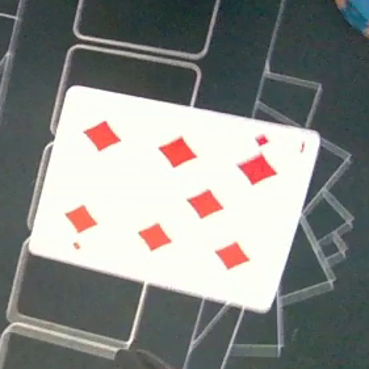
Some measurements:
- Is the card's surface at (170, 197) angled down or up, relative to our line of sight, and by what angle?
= 4° down.
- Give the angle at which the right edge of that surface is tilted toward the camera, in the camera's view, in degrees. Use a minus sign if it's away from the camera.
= -12
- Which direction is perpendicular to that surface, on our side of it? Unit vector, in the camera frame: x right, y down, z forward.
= (0.23, 0.04, -0.97)
